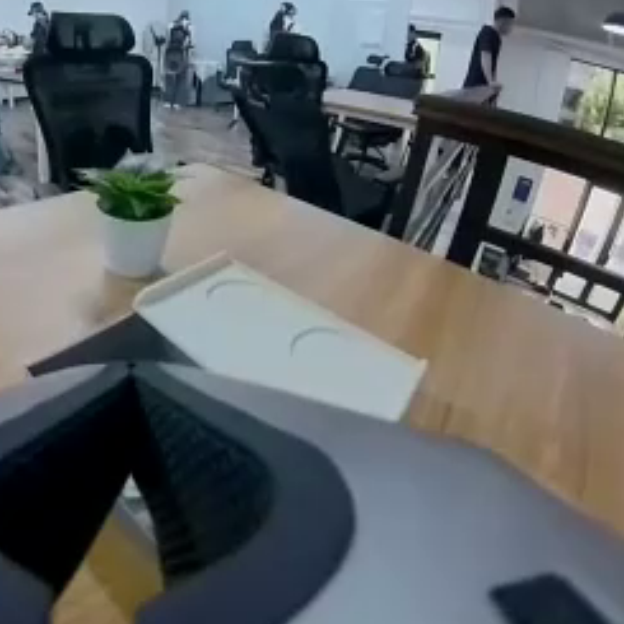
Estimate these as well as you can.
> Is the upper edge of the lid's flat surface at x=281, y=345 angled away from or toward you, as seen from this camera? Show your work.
Normal (right, down, forward): (0.26, -0.75, -0.60)
Result: away
